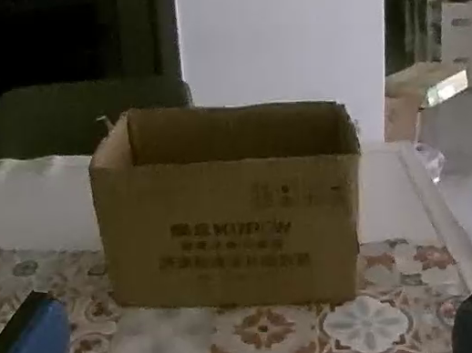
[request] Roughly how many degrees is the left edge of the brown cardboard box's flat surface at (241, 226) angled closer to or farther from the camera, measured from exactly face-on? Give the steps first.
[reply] Normal (right, down, forward): x=-0.07, y=0.45, z=-0.89
Result: farther by 4 degrees
